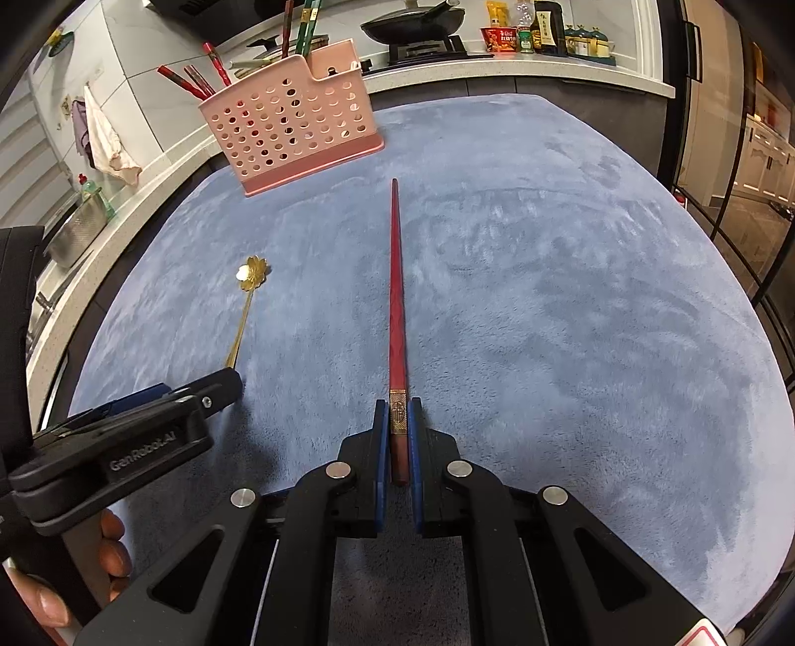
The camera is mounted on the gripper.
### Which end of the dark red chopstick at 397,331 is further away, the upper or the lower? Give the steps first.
Ends: upper 394,178; lower 400,485
Axis, lower to upper (right, down, forward): x=-0.02, y=-0.78, z=0.63
Result: upper

